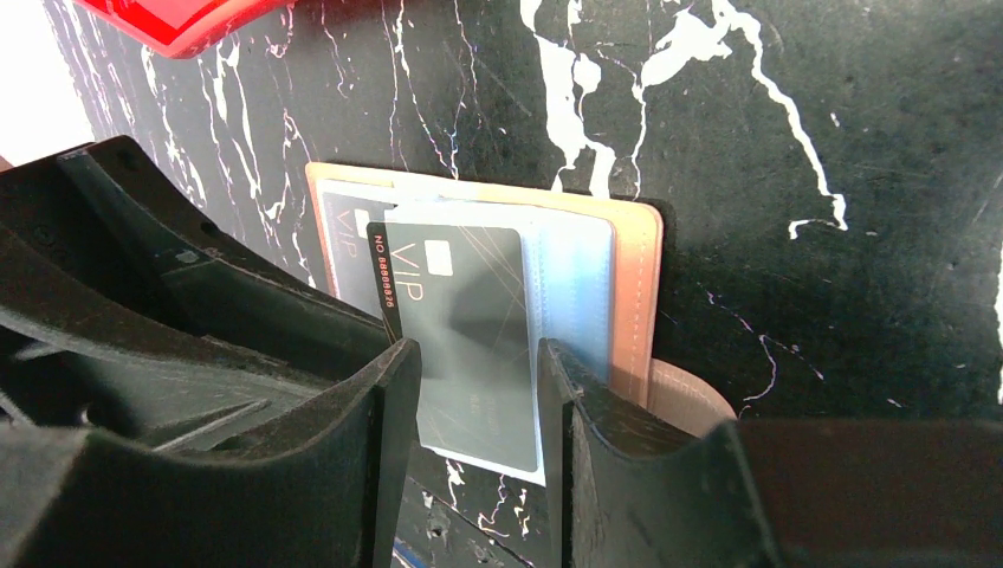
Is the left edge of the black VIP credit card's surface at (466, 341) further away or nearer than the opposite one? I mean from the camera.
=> further away
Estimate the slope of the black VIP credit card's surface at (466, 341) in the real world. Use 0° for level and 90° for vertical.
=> 16°
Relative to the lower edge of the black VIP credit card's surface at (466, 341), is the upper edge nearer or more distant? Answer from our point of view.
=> nearer
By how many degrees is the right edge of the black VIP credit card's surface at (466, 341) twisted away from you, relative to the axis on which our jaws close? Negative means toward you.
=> -27
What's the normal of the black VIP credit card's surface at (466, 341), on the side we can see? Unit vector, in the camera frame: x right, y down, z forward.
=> x=-0.44, y=0.38, z=-0.81
